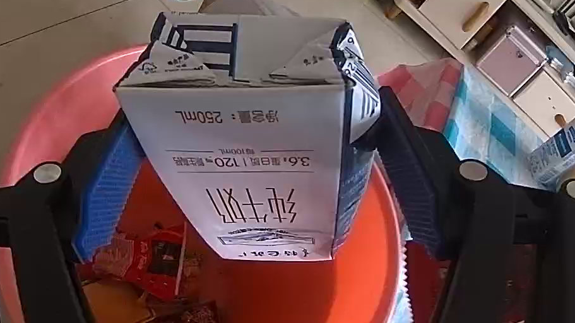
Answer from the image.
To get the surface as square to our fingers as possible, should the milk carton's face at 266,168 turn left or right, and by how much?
Turn it right by 1°.

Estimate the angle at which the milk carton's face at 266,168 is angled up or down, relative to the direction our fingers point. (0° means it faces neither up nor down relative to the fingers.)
Down by 17°.

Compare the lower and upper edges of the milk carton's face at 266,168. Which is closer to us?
Upper.

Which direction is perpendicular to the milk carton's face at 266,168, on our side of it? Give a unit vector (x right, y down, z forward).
x=0.03, y=0.83, z=-0.55

